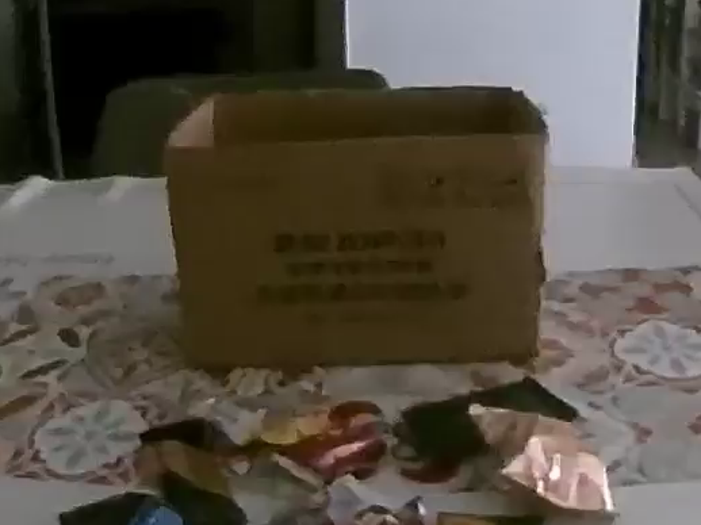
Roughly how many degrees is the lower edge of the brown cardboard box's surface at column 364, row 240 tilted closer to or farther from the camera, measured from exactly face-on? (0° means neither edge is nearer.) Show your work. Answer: Normal (right, down, forward): x=-0.07, y=0.42, z=-0.91
Result: farther by 23 degrees
